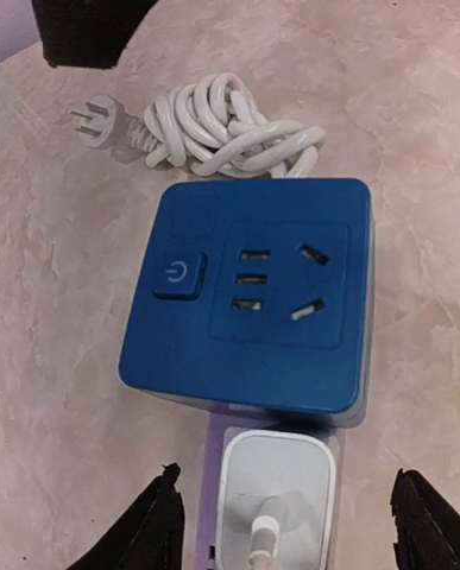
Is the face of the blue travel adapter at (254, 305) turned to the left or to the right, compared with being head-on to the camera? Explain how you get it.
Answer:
Normal (right, down, forward): x=-0.33, y=-0.37, z=-0.87
Result: Left
